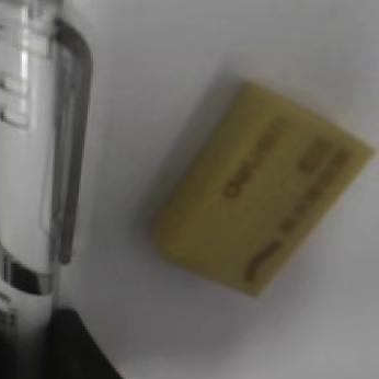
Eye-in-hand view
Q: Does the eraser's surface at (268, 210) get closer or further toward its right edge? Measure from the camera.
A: further
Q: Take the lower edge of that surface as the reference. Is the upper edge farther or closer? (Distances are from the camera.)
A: closer
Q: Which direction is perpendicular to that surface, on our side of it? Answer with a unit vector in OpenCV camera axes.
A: x=0.29, y=0.38, z=-0.88
